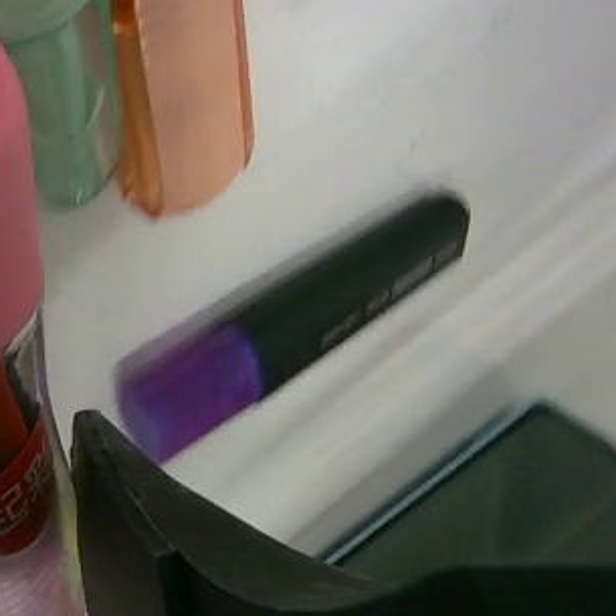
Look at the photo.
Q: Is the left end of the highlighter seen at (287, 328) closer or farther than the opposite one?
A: closer
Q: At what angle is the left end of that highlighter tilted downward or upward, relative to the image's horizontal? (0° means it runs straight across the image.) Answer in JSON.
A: {"direction": "down", "degrees": 33}
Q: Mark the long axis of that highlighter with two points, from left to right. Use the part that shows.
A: (128, 431) and (468, 209)
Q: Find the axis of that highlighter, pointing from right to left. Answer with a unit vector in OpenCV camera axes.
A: x=-0.71, y=0.50, z=-0.49
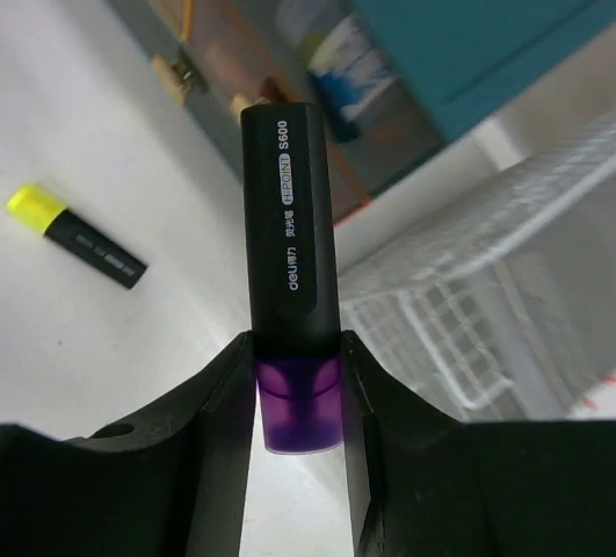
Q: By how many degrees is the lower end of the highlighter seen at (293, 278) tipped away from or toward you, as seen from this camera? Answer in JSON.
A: {"direction": "away", "degrees": 2}
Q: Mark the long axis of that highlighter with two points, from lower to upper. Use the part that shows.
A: (305, 452) and (281, 103)
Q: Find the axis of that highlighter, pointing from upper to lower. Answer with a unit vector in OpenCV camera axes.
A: x=0.07, y=1.00, z=0.03
